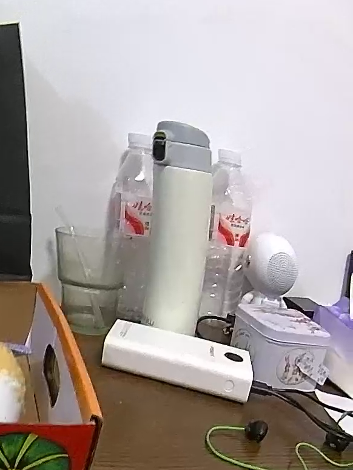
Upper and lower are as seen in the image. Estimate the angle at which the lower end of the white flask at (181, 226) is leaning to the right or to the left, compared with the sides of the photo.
Left by 3°.
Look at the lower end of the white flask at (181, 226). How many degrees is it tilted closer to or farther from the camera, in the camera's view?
Farther by 7°.
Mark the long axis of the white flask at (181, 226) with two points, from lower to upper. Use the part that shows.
(169, 330) and (181, 122)
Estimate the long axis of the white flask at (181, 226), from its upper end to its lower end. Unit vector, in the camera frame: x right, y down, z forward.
x=-0.11, y=0.99, z=0.13
